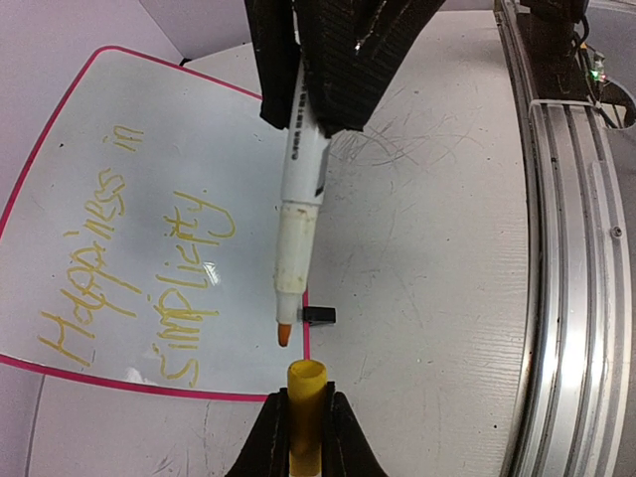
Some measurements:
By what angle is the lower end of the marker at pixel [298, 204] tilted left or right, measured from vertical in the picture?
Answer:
Left by 5°.
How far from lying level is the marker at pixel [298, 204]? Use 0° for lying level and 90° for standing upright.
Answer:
32°.
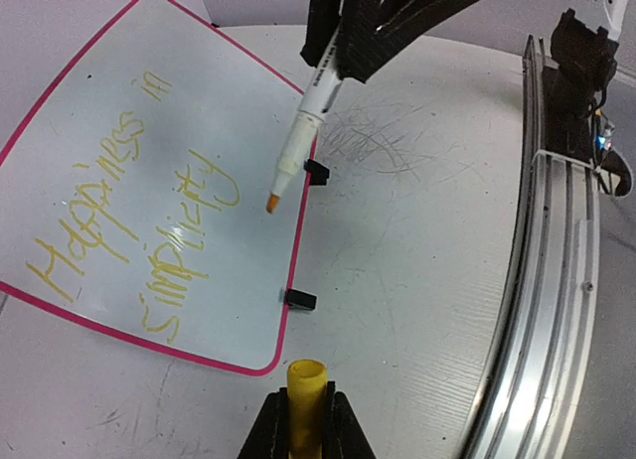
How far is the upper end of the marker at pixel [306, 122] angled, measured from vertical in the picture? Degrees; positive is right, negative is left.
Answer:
22
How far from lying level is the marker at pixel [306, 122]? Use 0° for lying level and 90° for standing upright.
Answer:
34°.
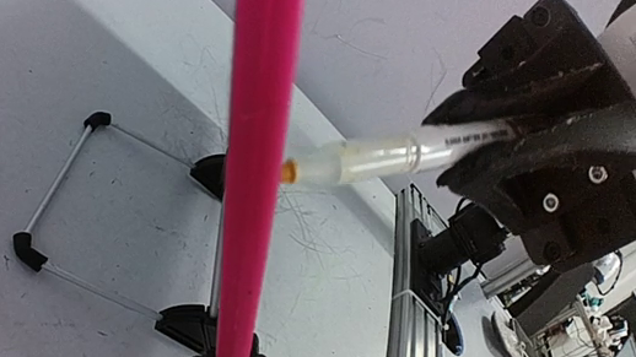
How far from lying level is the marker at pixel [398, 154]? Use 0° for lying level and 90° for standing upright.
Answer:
30°.
